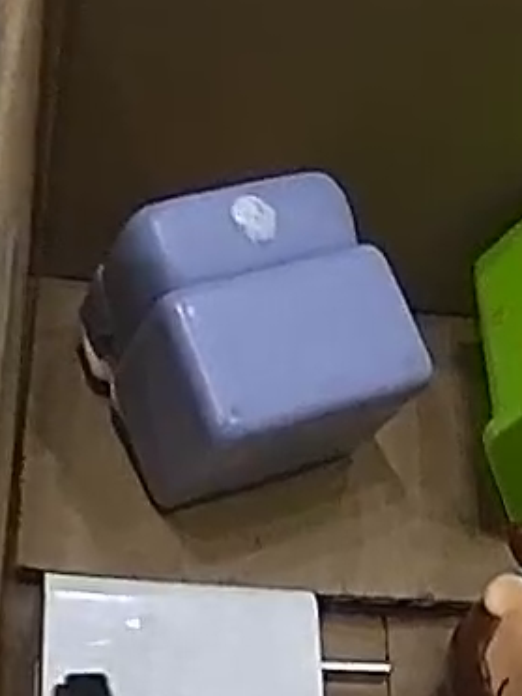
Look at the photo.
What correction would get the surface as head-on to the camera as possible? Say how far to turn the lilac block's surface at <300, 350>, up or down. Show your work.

Normal (right, down, forward): (0.31, -0.37, -0.88)
Result: turn it down by 23 deg

